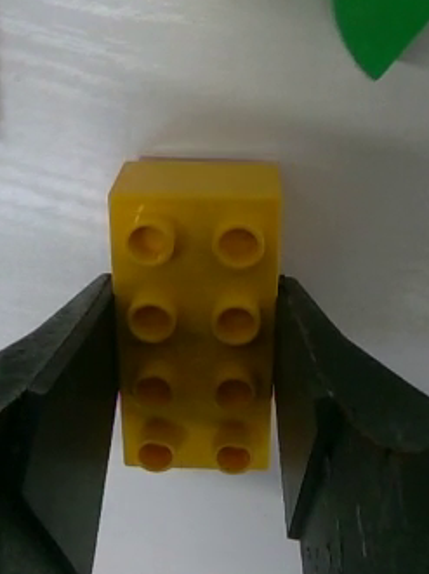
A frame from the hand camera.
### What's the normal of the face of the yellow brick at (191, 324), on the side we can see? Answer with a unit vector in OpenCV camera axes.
(-0.05, 0.47, -0.88)

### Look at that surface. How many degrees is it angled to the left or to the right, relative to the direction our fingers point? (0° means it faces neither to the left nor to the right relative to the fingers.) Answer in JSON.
{"direction": "left", "degrees": 2}

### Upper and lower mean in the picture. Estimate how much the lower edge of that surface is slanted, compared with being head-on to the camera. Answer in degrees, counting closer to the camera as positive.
-31

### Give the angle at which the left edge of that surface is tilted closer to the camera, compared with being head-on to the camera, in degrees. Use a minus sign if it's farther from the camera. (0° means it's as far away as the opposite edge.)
-5

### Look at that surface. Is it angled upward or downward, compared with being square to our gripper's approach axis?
Up.

